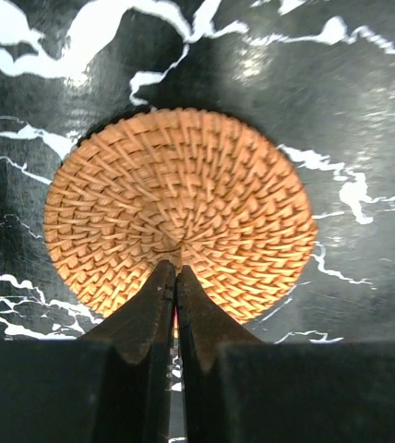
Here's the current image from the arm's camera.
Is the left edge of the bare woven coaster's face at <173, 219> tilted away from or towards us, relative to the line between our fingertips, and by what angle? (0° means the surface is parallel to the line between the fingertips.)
towards by 1°

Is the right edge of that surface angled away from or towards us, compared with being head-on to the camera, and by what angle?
0°

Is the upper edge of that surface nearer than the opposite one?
yes

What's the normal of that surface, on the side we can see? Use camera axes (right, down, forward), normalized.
x=0.05, y=0.48, z=-0.88

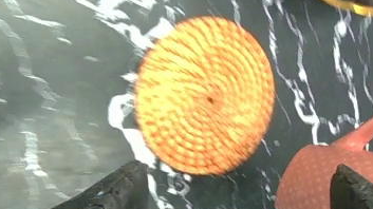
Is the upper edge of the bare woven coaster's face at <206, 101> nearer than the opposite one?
yes

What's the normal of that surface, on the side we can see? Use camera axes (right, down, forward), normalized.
x=0.48, y=0.13, z=-0.87

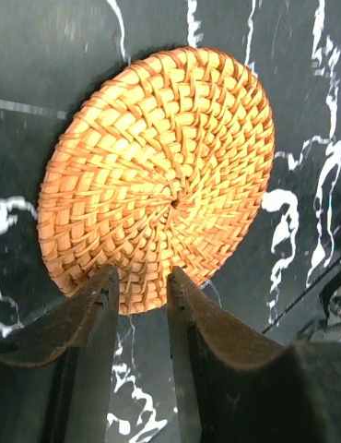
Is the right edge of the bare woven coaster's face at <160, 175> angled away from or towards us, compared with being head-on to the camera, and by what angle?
away by 37°

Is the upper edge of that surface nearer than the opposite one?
yes

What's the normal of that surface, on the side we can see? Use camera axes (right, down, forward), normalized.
x=0.58, y=0.44, z=-0.69

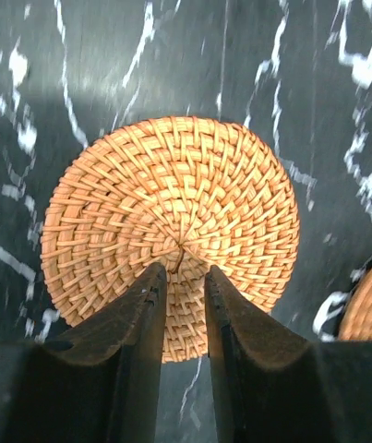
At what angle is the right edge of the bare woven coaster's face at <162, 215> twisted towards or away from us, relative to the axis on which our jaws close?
away by 14°

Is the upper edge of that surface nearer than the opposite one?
yes

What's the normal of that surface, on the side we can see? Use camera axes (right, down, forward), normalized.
x=0.23, y=0.21, z=-0.95

